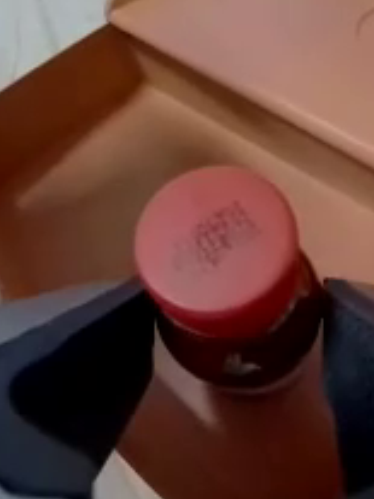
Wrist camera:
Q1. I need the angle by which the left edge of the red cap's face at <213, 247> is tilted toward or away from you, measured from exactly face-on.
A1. 7 degrees away

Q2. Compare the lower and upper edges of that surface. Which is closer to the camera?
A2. lower

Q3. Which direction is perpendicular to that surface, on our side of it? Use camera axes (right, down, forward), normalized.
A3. x=-0.17, y=-0.30, z=-0.94

